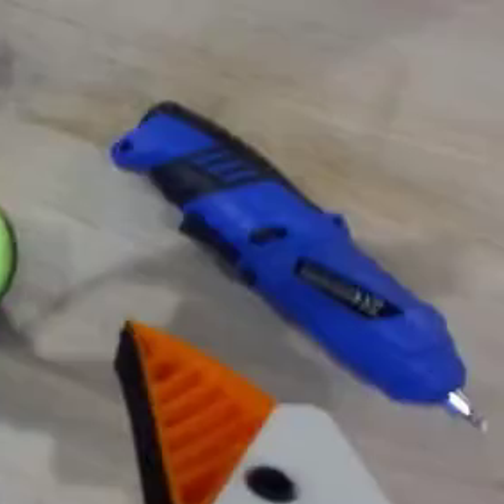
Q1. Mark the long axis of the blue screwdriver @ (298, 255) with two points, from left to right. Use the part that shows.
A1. (143, 113) and (486, 427)

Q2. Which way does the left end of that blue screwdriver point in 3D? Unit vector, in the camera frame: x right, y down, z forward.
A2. x=-0.70, y=-0.72, z=-0.04

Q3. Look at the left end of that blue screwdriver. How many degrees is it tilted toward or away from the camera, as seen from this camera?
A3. 5 deg toward the camera

